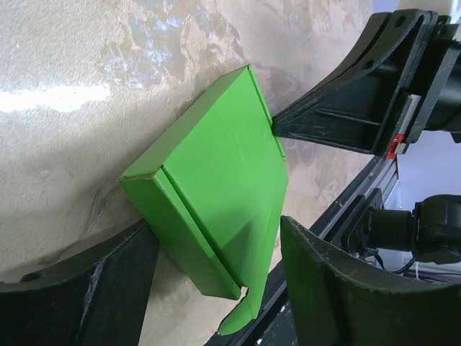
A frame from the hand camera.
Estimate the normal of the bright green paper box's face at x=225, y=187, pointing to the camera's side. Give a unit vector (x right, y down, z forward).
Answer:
x=0.84, y=-0.17, z=-0.52
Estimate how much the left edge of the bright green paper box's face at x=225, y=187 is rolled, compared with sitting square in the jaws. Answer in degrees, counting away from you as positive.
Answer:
-57
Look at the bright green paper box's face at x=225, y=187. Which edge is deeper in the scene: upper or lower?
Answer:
the upper edge
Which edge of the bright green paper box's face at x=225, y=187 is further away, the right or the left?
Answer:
the right edge
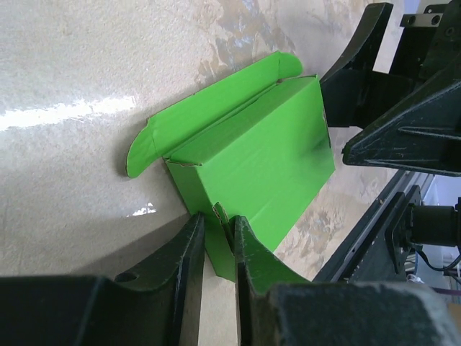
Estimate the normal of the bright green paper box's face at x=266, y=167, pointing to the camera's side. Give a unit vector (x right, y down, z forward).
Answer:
x=0.72, y=0.06, z=-0.69
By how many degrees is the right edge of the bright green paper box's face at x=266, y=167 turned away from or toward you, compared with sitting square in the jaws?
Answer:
away from me by 46 degrees
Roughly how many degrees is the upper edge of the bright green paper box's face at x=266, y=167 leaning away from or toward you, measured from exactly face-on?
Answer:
toward me by 5 degrees
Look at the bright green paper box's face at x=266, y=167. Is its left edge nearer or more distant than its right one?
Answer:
nearer
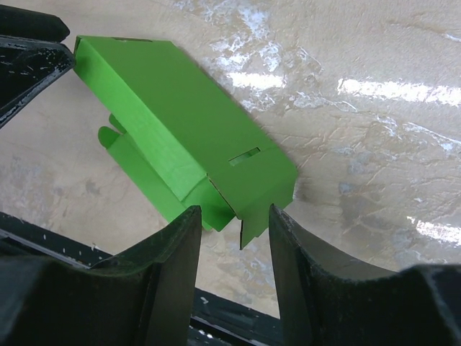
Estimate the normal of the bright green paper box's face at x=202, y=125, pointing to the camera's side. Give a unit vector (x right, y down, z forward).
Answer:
x=0.48, y=-0.62, z=-0.62
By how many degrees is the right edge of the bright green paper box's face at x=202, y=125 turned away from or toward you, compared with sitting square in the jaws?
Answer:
away from me by 29 degrees
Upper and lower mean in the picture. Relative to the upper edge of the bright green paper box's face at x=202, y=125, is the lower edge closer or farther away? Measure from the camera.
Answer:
closer
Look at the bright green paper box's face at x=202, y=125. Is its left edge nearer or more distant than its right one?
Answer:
nearer
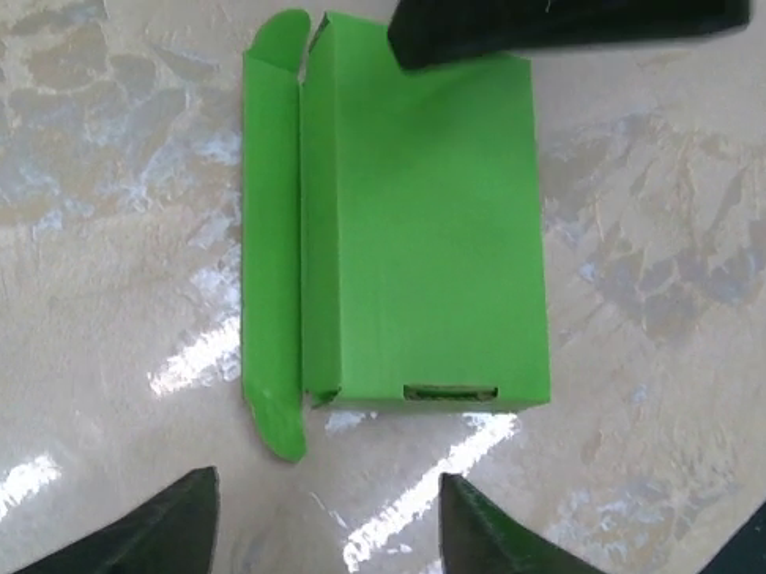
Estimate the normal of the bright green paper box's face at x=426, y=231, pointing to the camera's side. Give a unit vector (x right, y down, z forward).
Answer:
x=0.35, y=-0.25, z=-0.90
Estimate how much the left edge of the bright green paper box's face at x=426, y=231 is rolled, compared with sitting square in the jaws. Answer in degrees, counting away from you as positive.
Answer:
-18
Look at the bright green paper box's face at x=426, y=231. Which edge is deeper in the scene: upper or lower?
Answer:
the upper edge
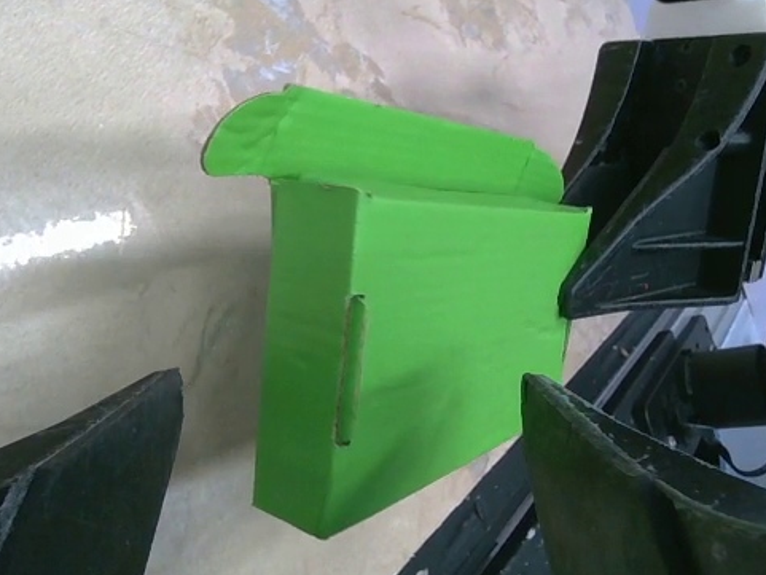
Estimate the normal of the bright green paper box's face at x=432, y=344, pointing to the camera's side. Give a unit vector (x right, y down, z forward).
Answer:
x=0.75, y=0.20, z=-0.63
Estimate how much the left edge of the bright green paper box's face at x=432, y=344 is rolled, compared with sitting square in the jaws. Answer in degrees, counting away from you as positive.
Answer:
-48
